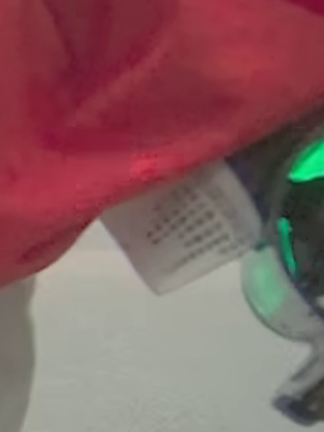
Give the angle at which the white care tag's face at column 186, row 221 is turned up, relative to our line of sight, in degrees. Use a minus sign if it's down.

-20

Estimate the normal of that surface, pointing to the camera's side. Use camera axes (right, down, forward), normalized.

[-0.11, 0.34, -0.93]

